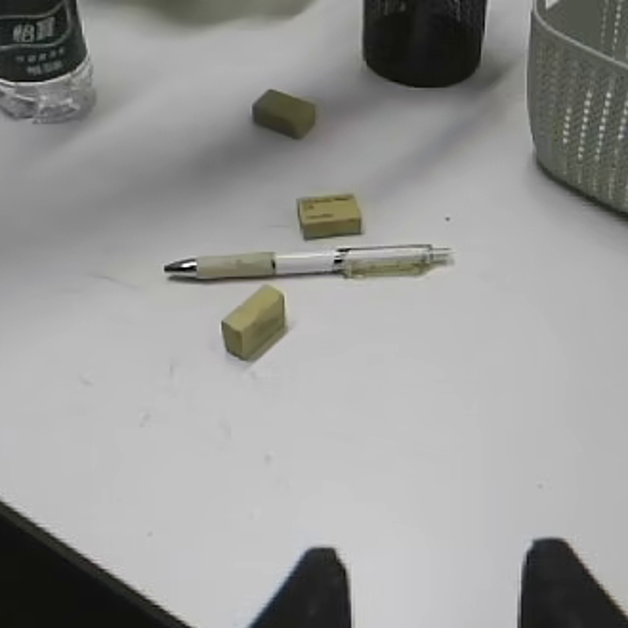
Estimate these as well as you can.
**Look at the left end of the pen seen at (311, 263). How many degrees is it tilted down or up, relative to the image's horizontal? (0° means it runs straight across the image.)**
down by 3 degrees

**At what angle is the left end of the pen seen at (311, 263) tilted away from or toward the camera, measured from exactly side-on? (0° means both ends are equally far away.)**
toward by 5 degrees

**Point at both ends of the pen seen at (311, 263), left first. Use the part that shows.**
(164, 270) and (451, 257)

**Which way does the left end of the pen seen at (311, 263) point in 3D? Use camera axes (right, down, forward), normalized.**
[-0.99, 0.07, -0.08]

